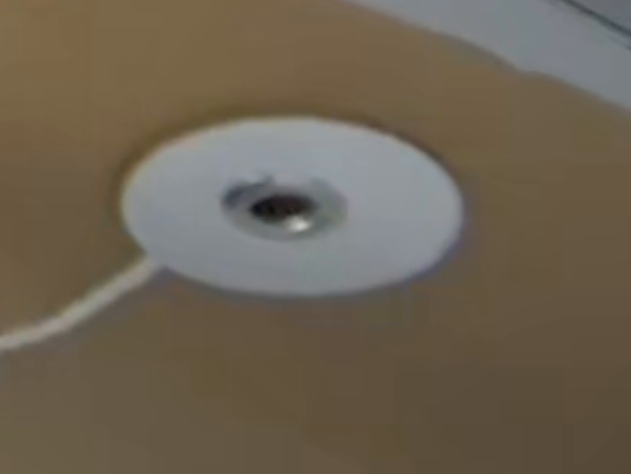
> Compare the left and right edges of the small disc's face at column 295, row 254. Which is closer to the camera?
left
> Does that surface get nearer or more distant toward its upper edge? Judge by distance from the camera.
nearer
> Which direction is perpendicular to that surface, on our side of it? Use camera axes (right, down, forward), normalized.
x=0.23, y=0.84, z=-0.50
